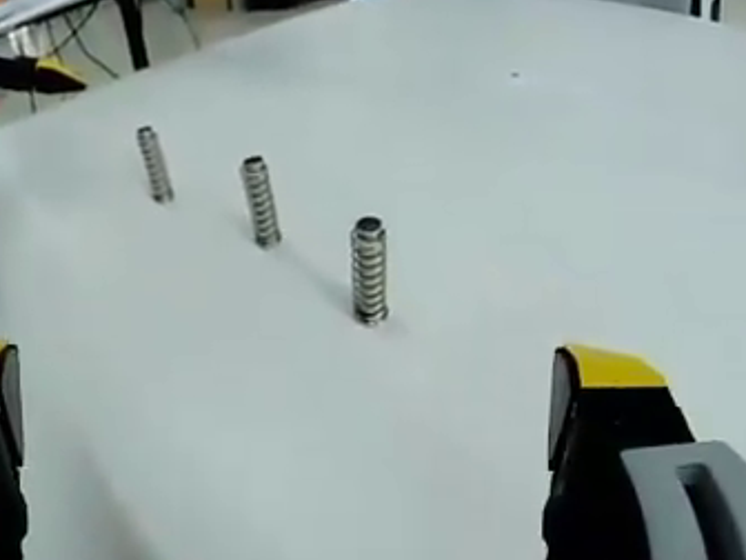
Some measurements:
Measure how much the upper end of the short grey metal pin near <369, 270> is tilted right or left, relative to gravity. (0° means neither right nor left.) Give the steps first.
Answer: Ends: upper <367, 216>; lower <370, 323>
Axis, lower to upper (right, down, forward): [-0.02, -0.73, -0.68]
Up: [-0.01, -0.72, -0.69]
Result: 1° left
